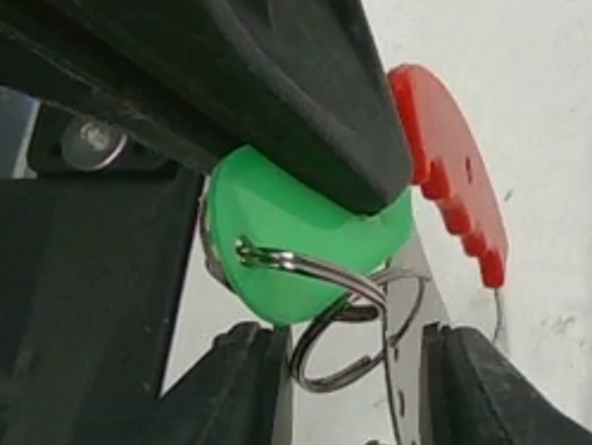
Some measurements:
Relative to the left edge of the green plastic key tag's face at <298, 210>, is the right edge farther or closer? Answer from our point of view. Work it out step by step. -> Normal (right, down, forward): x=0.77, y=-0.26, z=-0.58
Result: farther
